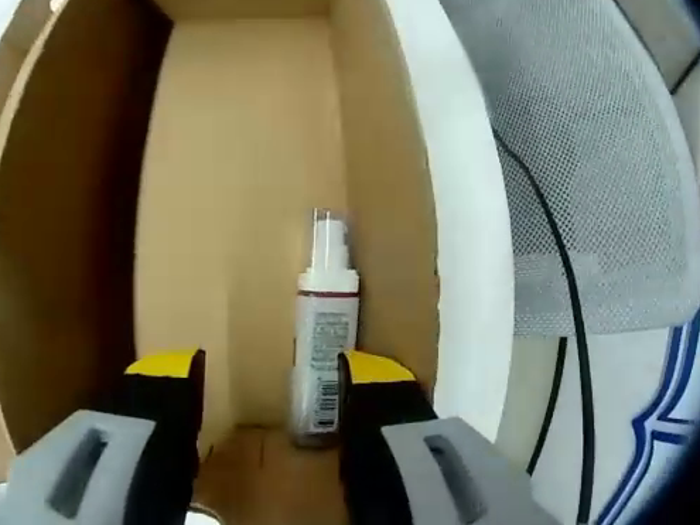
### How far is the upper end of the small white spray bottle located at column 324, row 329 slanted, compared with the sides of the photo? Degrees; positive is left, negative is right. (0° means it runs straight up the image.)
-7

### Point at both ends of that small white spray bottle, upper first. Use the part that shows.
column 335, row 210 and column 305, row 445

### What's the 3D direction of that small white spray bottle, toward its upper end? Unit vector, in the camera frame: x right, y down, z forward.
(0.08, -0.99, 0.10)

